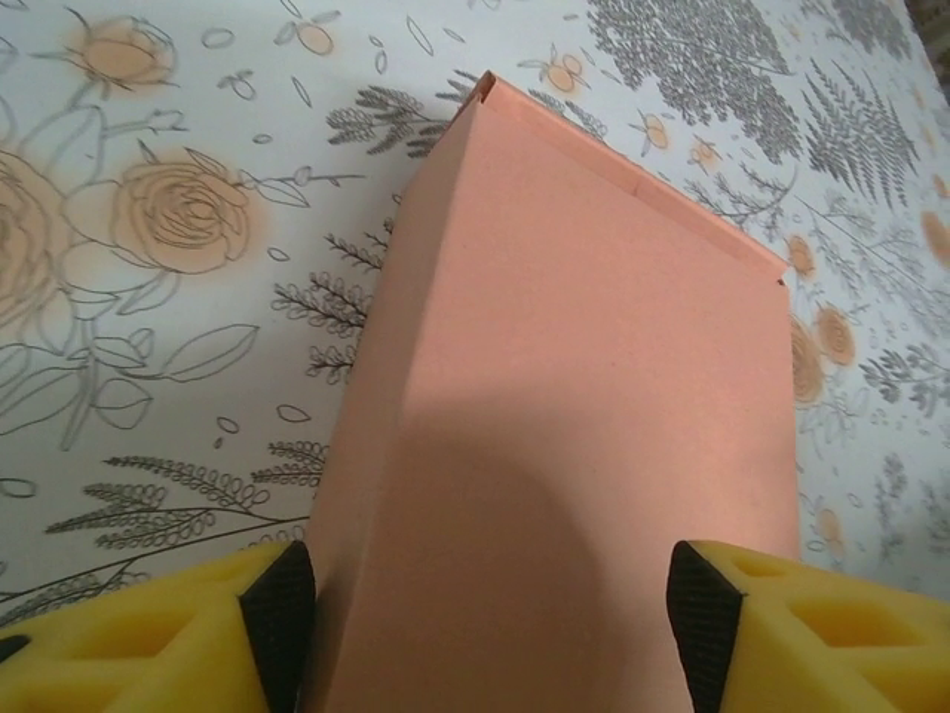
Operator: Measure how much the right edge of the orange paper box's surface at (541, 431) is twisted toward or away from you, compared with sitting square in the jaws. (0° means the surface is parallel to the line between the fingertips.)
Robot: Away from me by 30 degrees.
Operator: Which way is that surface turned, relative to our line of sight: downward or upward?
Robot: Upward.
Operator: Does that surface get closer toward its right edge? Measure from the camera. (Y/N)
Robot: N
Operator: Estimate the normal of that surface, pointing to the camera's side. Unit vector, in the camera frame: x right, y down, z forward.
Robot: (0.48, -0.25, -0.84)
